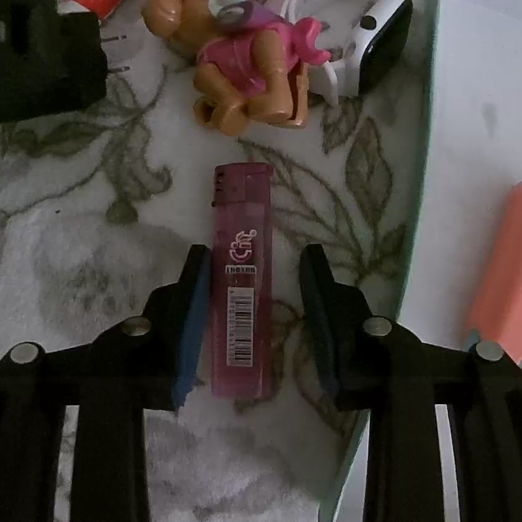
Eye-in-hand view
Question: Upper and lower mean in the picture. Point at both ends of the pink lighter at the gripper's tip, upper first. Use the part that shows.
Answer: x=243, y=162 and x=239, y=398

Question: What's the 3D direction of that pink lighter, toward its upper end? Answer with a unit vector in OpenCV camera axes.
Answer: [0.01, -1.00, 0.00]

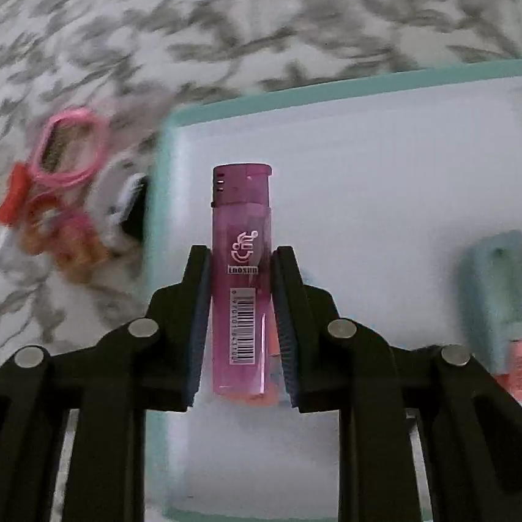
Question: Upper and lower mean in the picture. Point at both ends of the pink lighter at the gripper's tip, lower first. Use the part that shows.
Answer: x=241, y=398 and x=244, y=163

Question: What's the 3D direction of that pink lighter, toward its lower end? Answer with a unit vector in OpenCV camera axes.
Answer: [-0.01, 0.99, 0.12]

